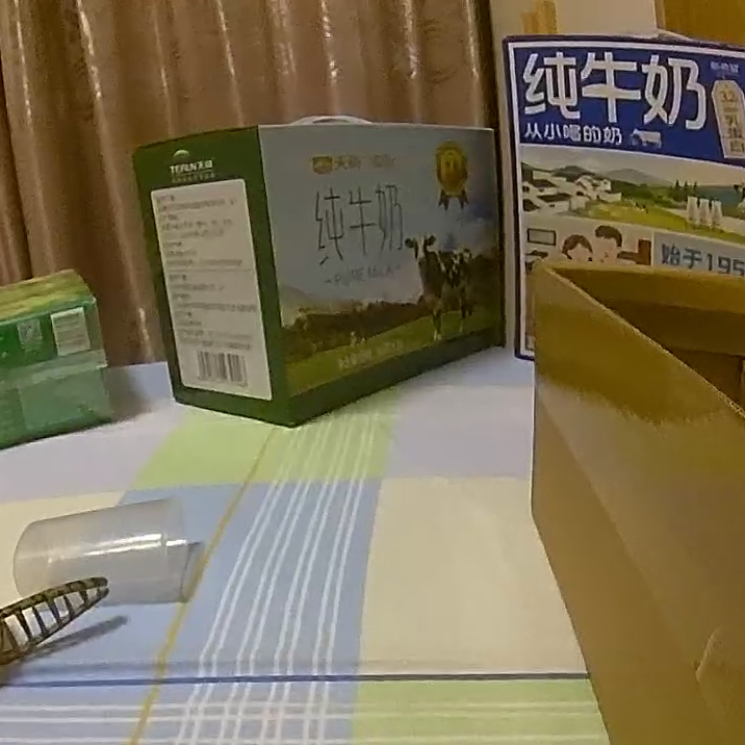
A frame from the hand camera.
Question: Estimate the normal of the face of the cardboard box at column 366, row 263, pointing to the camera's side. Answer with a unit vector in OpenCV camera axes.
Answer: [0.78, 0.13, -0.61]

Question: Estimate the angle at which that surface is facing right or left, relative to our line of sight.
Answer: Right by 51°.

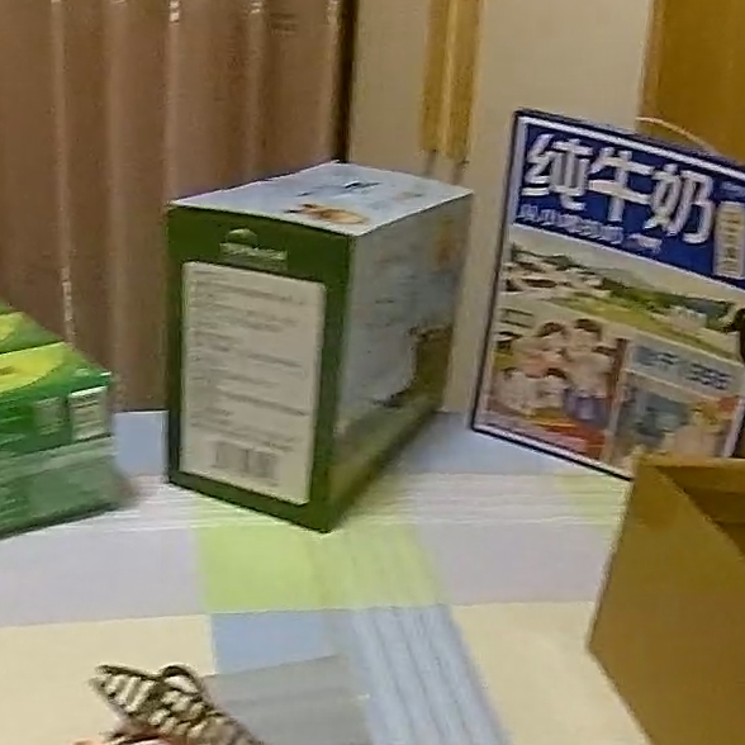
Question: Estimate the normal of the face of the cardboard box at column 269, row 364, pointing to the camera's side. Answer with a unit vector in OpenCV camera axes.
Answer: [-0.34, 0.28, -0.90]

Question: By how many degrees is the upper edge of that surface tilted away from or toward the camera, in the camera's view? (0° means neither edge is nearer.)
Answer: Toward by 18°.

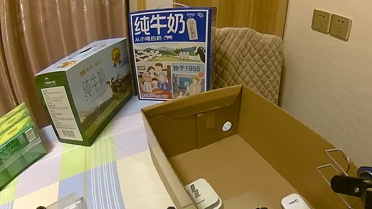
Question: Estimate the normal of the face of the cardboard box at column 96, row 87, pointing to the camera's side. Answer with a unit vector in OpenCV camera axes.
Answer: [0.97, 0.08, -0.24]

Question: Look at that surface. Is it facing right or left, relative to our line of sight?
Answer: Right.

